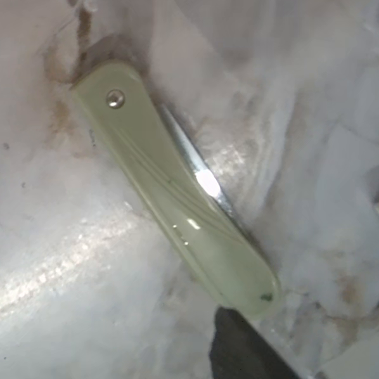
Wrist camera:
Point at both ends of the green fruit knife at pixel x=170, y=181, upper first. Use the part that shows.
x=95, y=68 and x=259, y=316
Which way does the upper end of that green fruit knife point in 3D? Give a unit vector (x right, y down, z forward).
[-0.50, -0.74, -0.45]
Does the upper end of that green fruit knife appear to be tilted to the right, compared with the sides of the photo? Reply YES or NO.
NO
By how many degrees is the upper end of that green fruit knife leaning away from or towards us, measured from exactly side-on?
Towards us by 27 degrees.
